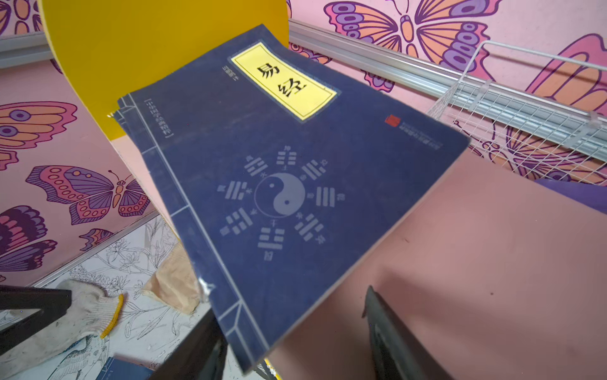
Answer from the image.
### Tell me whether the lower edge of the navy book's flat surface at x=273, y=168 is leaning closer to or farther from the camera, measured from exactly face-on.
closer

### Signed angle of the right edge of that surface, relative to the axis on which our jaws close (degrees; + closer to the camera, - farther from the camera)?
4

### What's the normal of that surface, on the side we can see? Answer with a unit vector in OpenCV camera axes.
x=-0.04, y=-0.54, z=-0.84

